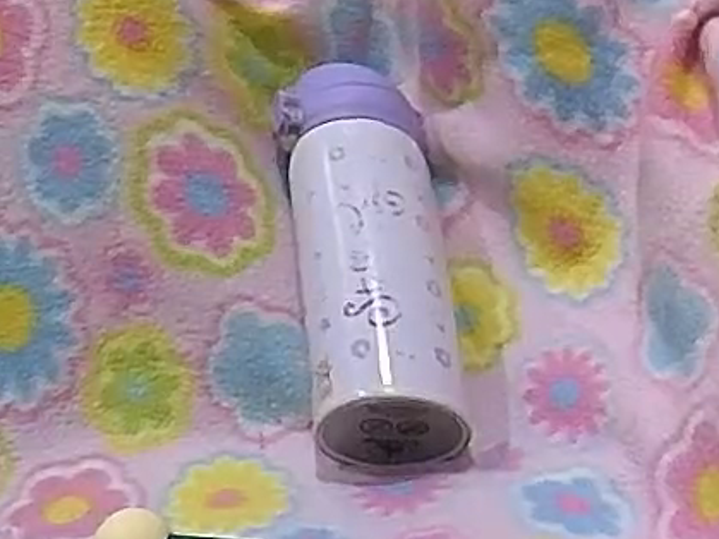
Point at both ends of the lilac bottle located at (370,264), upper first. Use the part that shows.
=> (340,64) and (391,467)
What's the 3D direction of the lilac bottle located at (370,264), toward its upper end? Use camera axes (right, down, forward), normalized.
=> (-0.06, -0.81, 0.58)
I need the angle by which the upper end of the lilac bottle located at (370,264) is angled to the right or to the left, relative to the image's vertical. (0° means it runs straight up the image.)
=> Left by 7 degrees.
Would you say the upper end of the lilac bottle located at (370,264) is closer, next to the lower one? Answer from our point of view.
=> No.
